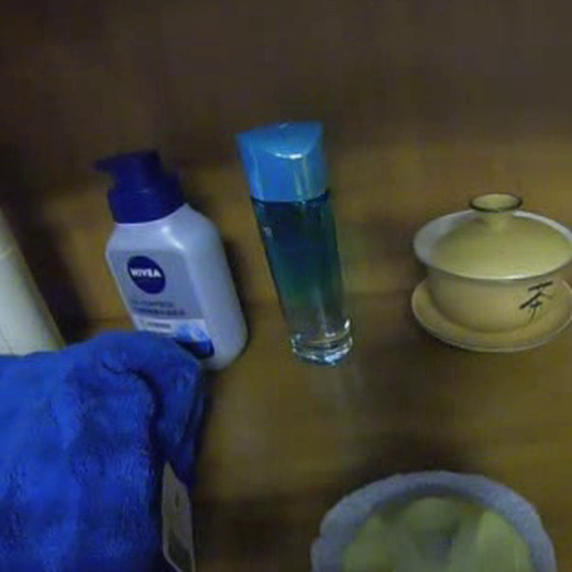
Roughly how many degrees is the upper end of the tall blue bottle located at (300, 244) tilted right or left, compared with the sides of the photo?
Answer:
Left by 11 degrees.
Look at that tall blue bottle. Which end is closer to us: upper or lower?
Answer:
The upper end.
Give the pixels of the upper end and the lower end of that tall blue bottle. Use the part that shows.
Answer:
(278, 123) and (327, 366)
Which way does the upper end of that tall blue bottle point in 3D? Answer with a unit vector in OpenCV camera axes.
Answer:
[-0.18, -0.82, -0.54]
